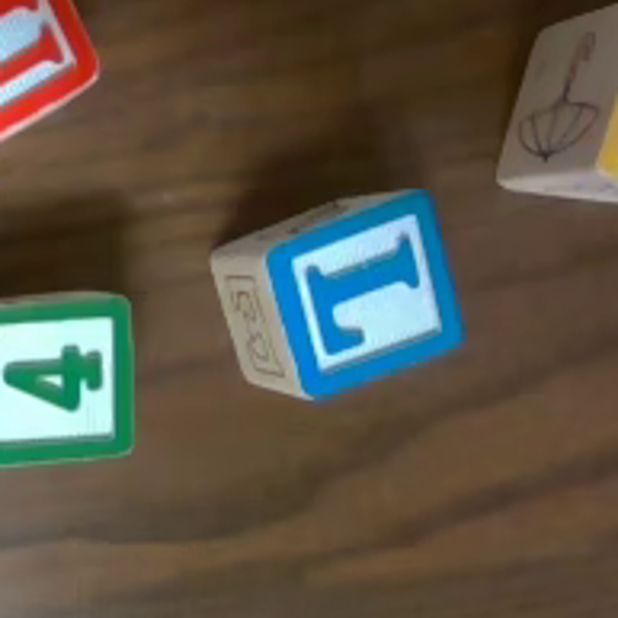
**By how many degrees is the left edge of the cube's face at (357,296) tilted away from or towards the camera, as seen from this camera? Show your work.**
Normal (right, down, forward): (0.40, 0.04, -0.92)
Result: 25° towards

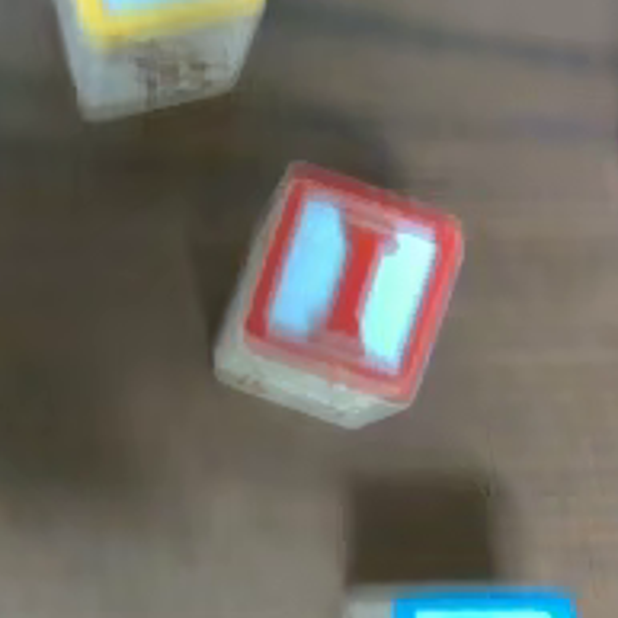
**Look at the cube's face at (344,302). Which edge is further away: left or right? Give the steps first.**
Normal (right, down, forward): (0.20, -0.20, -0.96)
Result: Right

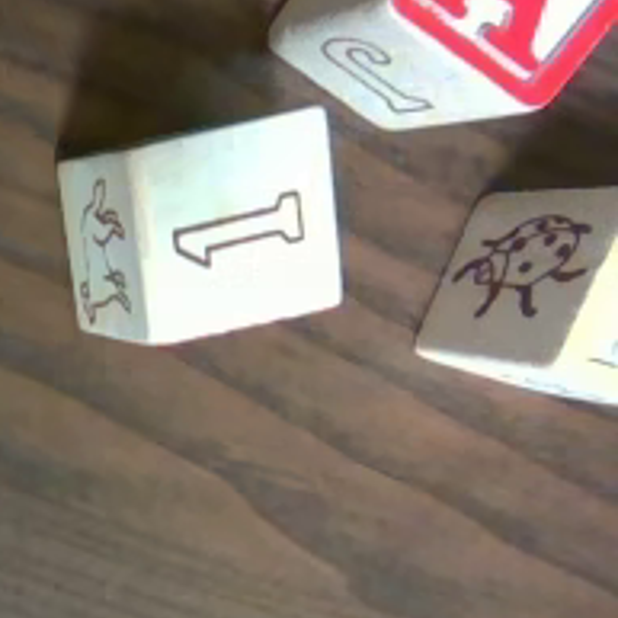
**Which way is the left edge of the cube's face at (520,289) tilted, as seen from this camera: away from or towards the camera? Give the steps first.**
Normal (right, down, forward): (-0.79, -0.29, -0.54)
Result: Away

